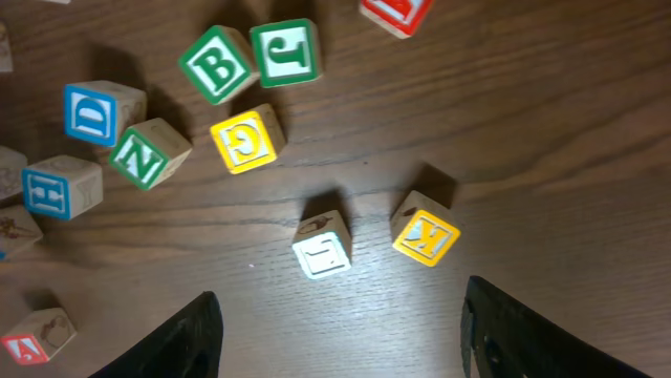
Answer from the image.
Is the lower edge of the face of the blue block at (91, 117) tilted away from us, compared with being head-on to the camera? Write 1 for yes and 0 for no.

1

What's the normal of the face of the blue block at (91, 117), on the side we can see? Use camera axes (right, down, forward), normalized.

[-0.06, 0.36, -0.93]

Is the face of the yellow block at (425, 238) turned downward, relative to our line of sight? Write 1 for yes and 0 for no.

1

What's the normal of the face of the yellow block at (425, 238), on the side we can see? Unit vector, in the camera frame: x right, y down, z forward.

[-0.07, 0.36, -0.93]

